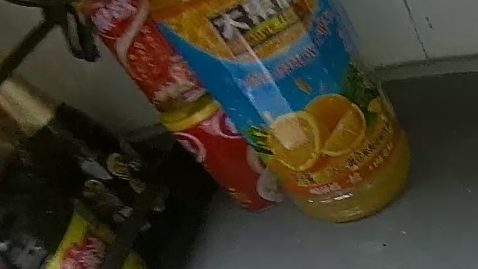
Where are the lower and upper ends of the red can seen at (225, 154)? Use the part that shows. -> (272, 208) and (179, 100)
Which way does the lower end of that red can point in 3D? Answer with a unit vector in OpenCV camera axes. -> x=0.56, y=0.69, z=0.46
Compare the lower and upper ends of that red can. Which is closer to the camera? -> the upper end
